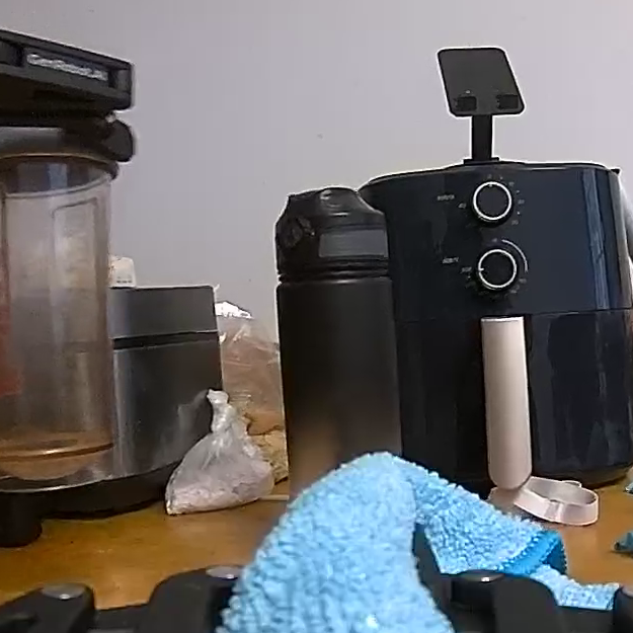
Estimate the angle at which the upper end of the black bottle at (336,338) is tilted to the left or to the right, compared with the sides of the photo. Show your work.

Ends: upper (326,187); lower (346,488)
Result: 4 degrees left.

